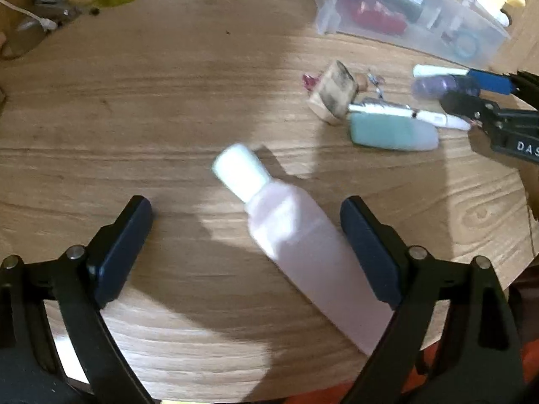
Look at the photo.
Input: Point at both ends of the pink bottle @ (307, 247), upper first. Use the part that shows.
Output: (228, 147) and (386, 341)
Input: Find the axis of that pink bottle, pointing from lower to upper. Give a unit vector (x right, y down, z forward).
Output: (-0.61, -0.79, 0.07)
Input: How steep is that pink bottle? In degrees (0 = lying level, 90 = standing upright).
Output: 5 degrees
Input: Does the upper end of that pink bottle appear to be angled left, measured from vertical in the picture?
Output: Yes
